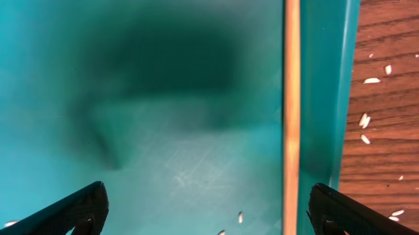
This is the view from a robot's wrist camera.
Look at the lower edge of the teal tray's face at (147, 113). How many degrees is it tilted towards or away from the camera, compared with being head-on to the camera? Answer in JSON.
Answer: {"direction": "away", "degrees": 20}
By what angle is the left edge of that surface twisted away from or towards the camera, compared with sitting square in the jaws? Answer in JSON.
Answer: {"direction": "towards", "degrees": 2}
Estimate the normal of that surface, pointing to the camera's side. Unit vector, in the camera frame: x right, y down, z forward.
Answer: x=0.04, y=0.36, z=-0.93
